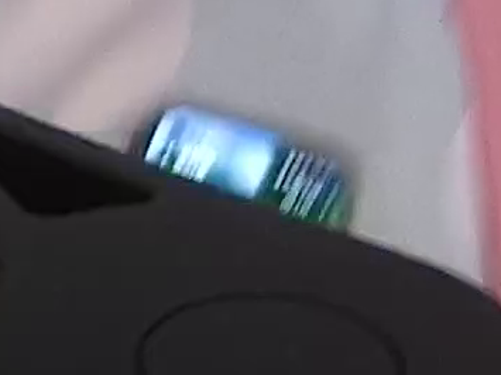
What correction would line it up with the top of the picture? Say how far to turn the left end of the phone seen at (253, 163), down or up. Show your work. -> Ends: left (149, 123); right (357, 202)
Result: turn it 21° down
